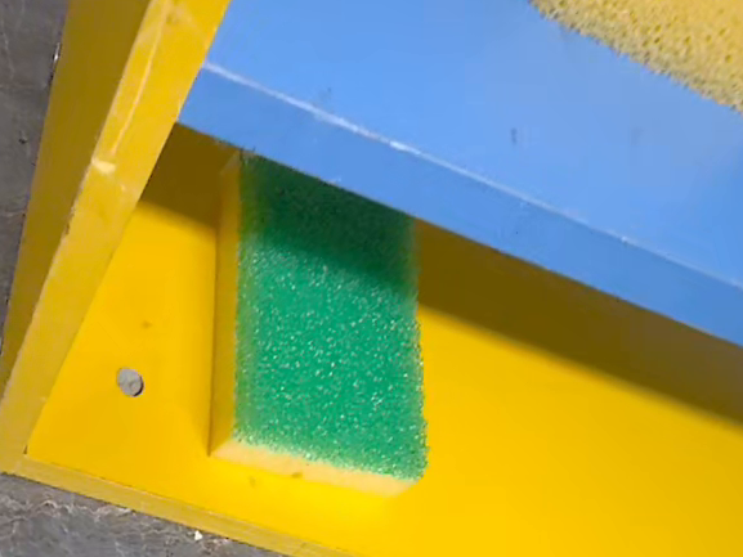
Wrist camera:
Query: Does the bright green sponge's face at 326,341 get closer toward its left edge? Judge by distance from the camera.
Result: Yes
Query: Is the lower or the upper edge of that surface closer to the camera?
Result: The lower edge
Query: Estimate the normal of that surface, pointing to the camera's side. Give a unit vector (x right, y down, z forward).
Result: x=0.52, y=-0.57, z=-0.64
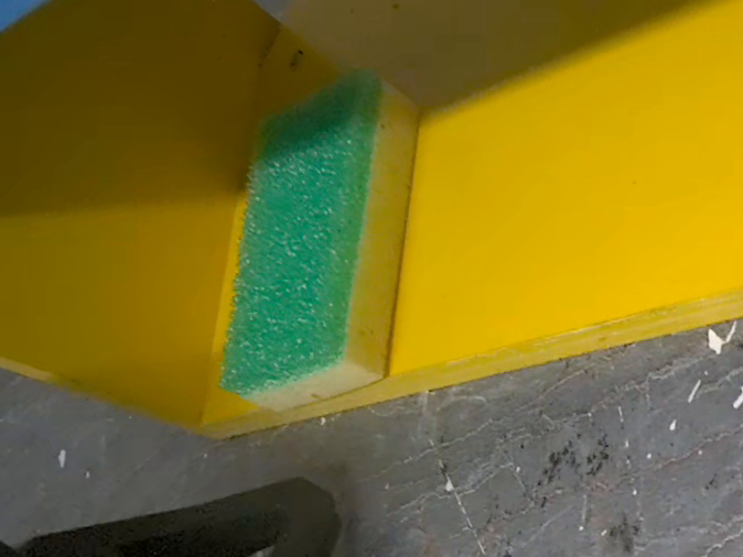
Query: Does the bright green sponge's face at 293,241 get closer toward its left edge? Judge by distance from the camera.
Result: No
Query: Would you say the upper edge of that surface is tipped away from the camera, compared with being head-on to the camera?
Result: Yes
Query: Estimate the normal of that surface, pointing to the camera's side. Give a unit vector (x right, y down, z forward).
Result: x=-0.80, y=-0.41, z=-0.43
